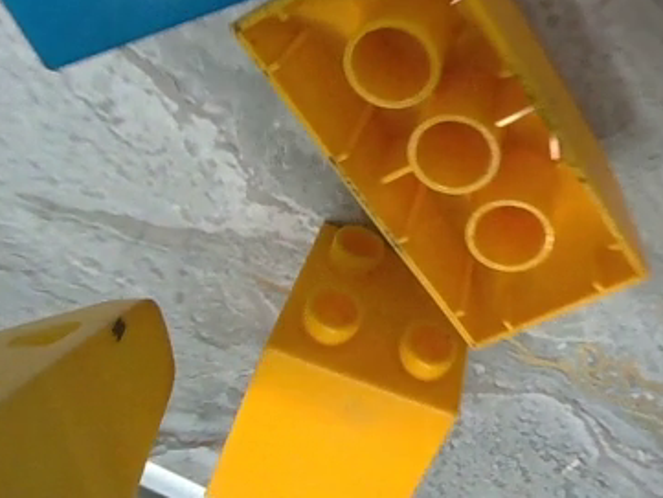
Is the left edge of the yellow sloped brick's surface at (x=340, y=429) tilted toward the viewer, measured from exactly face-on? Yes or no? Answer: No
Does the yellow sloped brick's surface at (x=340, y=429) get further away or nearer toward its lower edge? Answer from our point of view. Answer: Further away
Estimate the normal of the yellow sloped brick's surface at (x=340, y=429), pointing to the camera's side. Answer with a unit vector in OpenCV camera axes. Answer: [-0.23, 0.58, -0.78]
